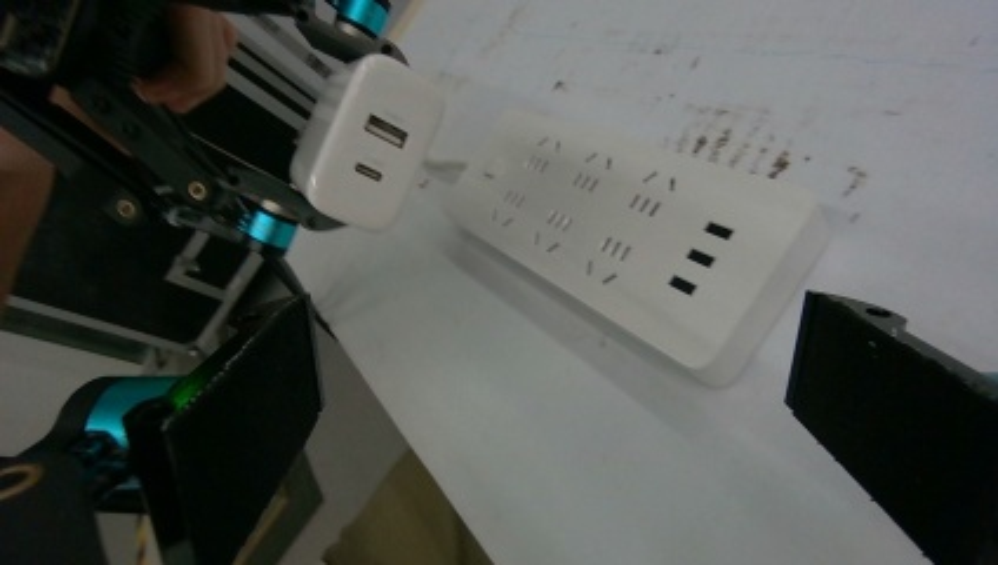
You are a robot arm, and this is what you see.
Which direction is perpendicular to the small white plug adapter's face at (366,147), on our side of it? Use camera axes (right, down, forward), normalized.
[0.35, 0.27, -0.90]
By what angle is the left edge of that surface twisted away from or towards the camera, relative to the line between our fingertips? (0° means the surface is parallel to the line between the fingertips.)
20° towards
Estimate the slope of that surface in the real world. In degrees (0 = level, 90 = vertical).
72°
